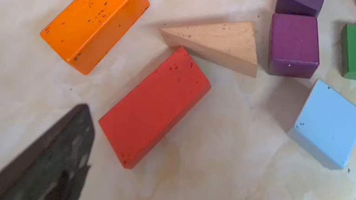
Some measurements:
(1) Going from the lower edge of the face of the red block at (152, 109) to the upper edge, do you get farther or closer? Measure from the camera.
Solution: Farther
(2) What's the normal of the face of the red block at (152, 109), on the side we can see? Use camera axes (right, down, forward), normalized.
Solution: [-0.15, -0.16, -0.98]
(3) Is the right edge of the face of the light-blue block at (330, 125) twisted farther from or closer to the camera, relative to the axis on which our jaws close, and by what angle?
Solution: 0 degrees
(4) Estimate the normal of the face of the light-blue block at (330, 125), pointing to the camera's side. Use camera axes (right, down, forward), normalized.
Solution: [-0.20, -0.16, -0.97]
